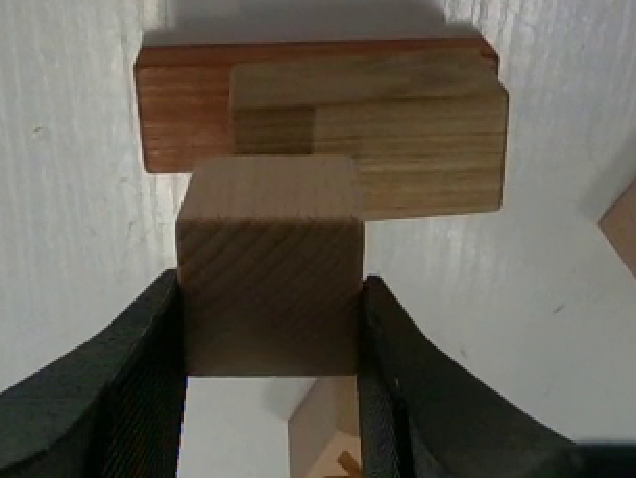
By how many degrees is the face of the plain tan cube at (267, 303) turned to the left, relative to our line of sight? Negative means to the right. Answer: 3
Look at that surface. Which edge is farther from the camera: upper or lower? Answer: Lower.
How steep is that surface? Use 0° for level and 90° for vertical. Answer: 9°.
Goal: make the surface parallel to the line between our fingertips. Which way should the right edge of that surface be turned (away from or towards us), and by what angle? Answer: 0°.
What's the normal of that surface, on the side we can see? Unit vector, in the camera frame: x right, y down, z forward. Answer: x=0.01, y=0.41, z=-0.91
